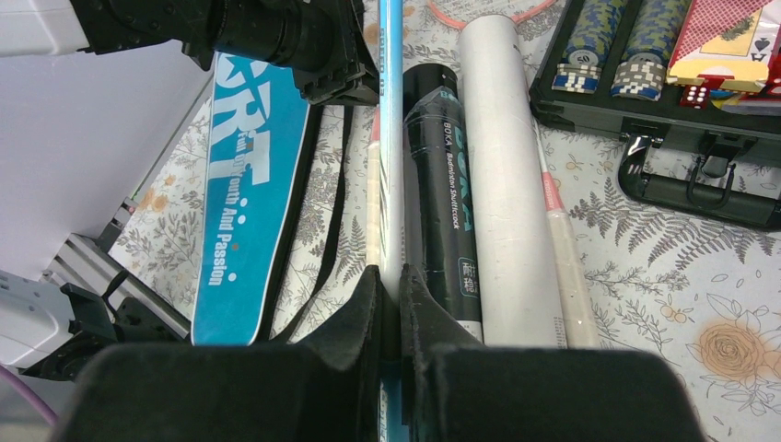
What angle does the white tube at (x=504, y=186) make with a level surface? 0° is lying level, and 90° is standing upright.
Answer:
0°
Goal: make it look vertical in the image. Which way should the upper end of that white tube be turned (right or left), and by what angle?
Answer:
Turn it right by 6°
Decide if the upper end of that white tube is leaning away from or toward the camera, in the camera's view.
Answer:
Away from the camera
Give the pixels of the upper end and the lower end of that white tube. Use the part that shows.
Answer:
(x=485, y=16) and (x=522, y=349)
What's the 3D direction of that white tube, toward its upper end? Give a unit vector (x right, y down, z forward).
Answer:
[0.00, -0.93, 0.36]
